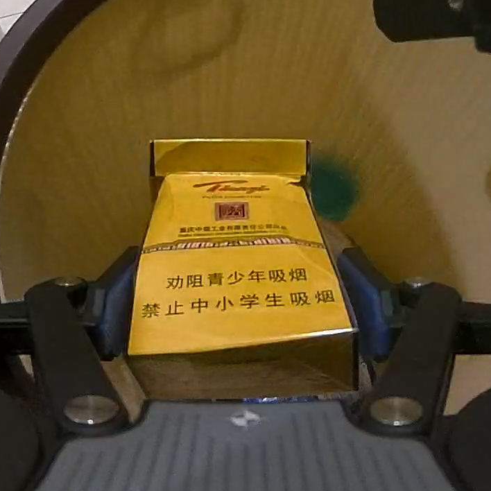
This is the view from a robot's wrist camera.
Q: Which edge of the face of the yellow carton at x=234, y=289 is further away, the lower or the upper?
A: The upper edge
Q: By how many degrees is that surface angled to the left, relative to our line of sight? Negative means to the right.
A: 2
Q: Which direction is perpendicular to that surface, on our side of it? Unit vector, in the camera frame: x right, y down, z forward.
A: [-0.01, -0.76, -0.65]
